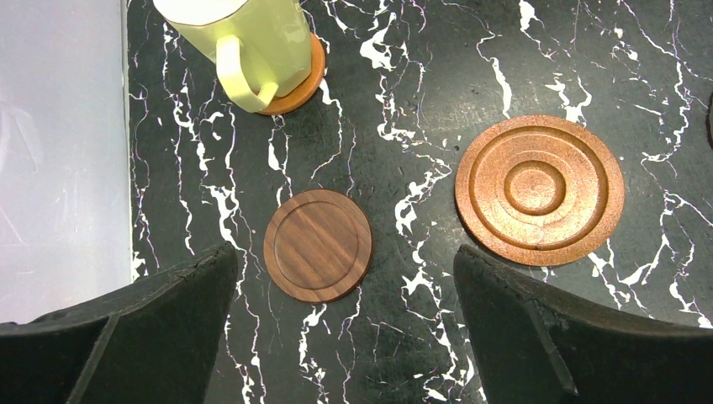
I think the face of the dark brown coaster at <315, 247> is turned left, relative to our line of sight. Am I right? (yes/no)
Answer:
Yes
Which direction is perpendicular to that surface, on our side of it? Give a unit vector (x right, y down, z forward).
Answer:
[-0.22, -0.24, -0.95]
